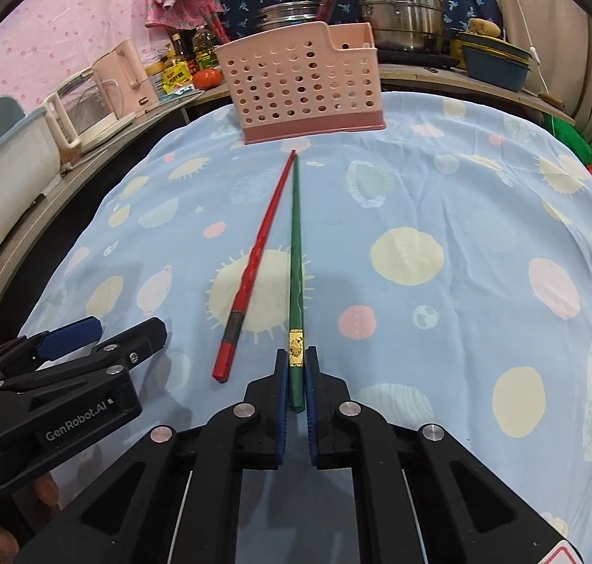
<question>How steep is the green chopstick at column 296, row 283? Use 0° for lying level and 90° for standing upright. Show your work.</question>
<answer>Ends: lower column 297, row 412; upper column 295, row 154
Axis, upper to lower (right, down, forward): [0.00, 0.76, -0.65]
Up: [-0.20, -0.60, -0.77]
Result: 2 degrees</answer>
